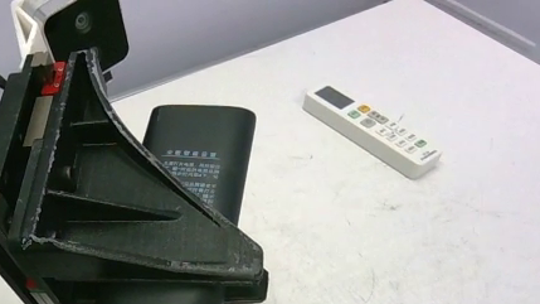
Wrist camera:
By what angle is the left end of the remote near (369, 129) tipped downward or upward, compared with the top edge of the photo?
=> 31 degrees upward
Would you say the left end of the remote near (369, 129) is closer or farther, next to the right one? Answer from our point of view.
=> farther
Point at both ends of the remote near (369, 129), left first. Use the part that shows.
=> (308, 92) and (433, 167)
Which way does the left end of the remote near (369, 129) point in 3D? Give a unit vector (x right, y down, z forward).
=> [-0.69, -0.51, 0.52]
